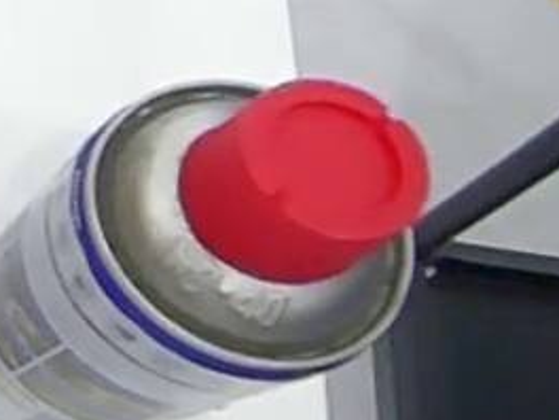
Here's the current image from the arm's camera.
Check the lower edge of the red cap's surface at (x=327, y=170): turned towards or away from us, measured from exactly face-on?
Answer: Towards.
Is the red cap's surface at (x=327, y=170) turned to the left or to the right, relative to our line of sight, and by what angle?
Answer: 24° right.
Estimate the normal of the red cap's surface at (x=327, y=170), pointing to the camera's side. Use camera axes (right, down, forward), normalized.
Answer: (0.36, -0.26, -0.90)
